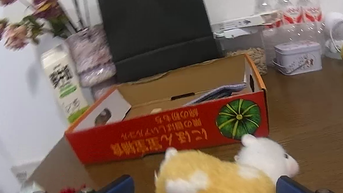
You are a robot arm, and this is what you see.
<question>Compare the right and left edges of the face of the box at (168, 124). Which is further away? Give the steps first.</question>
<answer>Normal (right, down, forward): (-0.19, 0.43, -0.88)
Result: the left edge</answer>
